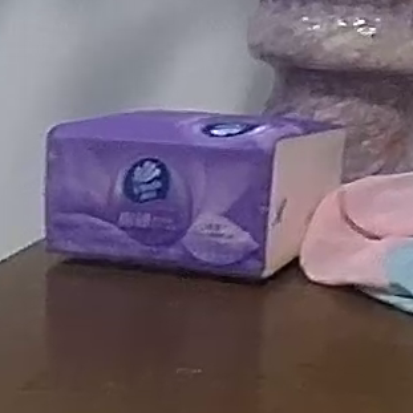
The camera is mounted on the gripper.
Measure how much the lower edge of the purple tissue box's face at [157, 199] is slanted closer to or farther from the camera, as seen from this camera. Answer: 11° farther from the camera.
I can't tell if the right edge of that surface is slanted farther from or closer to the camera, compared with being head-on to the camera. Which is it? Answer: Closer to the camera.
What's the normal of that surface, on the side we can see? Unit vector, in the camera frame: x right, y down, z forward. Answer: (-0.45, 0.16, -0.88)
